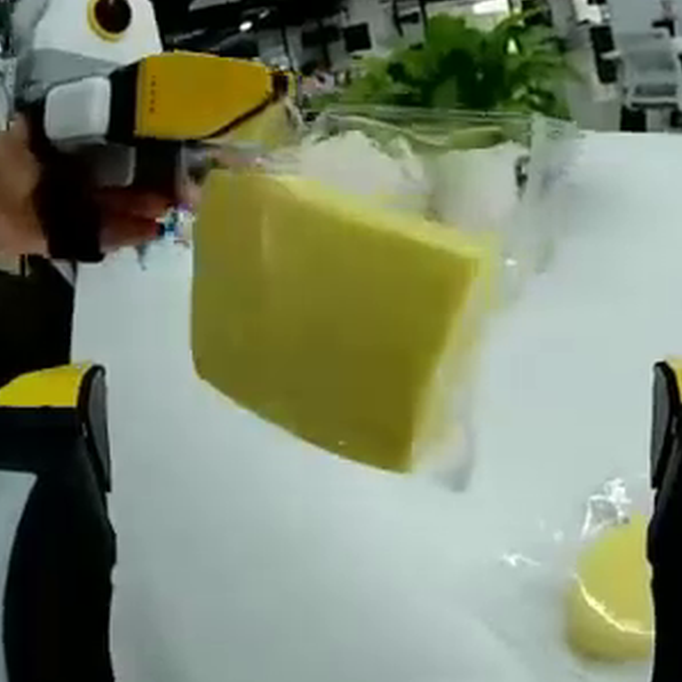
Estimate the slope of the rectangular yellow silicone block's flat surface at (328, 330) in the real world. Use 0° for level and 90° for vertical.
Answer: 69°.
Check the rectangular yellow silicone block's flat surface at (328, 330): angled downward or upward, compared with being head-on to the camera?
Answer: Down.
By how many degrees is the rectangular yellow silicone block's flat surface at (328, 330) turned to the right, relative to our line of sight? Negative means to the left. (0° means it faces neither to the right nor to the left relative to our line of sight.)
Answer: -33
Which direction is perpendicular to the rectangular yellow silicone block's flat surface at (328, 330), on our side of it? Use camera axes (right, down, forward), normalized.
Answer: [-0.51, 0.25, -0.83]
